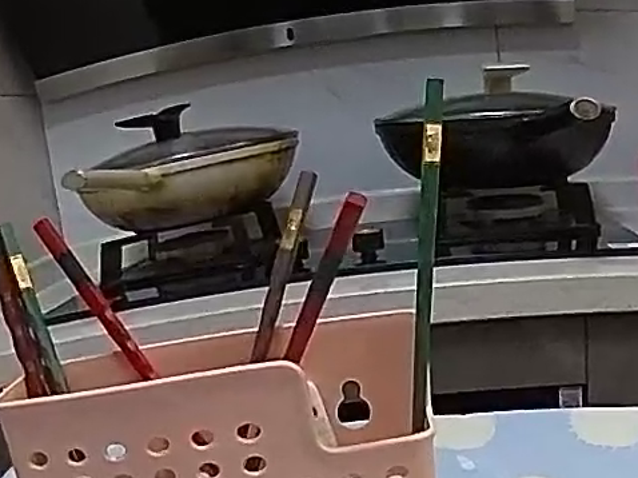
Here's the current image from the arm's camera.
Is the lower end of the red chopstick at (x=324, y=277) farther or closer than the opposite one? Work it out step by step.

Ends: lower (x=291, y=361); upper (x=359, y=193)
Axis, upper to lower (right, down, forward): x=-0.31, y=0.84, z=0.44
Result: farther

